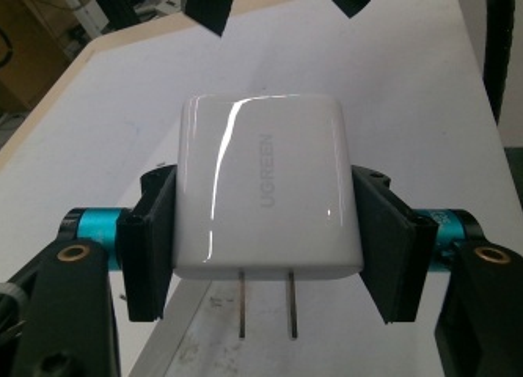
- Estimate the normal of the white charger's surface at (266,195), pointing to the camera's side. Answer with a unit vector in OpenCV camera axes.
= x=0.02, y=-0.39, z=-0.92
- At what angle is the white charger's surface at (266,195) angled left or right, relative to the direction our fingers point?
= 5 degrees left.
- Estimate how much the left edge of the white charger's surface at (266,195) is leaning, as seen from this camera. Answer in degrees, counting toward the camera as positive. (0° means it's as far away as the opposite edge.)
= 2
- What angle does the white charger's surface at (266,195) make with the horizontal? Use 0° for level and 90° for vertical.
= 26 degrees.
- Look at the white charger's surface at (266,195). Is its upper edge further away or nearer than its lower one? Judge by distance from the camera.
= Further away.
